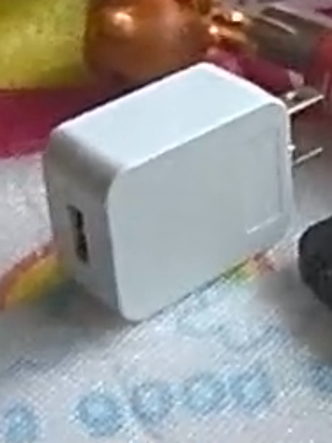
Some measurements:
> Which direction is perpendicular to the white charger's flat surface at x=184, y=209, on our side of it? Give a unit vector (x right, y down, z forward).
(0.60, 0.36, -0.71)
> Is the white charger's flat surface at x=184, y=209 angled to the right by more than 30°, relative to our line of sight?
Yes
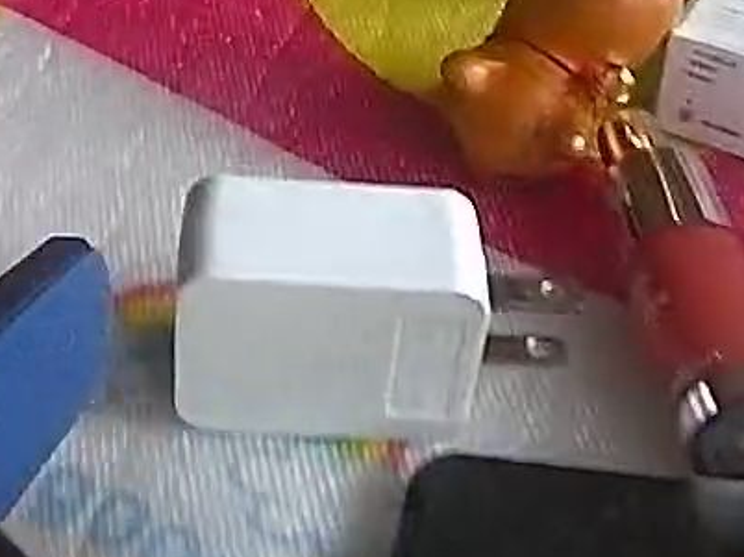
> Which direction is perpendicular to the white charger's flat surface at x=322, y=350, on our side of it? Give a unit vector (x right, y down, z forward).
(0.03, 0.66, -0.75)
